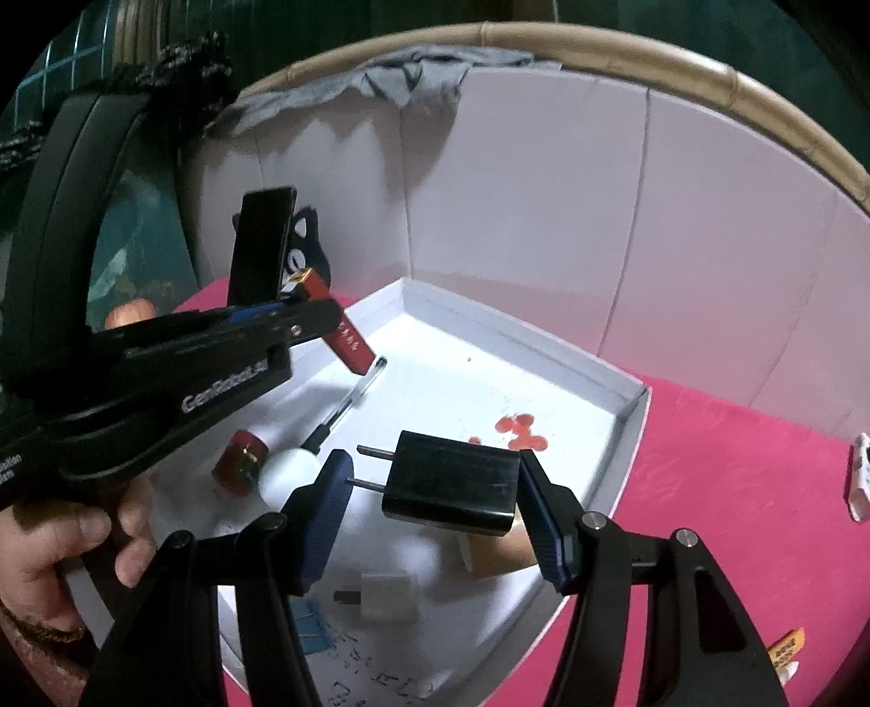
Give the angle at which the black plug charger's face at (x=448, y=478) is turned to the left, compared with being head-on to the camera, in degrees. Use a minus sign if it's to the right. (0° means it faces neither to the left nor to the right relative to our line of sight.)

-3

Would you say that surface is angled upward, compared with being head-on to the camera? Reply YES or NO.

YES

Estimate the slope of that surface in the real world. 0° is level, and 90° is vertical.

9°

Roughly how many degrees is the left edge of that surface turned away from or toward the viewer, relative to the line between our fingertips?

0°

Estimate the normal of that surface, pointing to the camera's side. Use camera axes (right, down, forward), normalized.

[0.02, -0.65, -0.76]

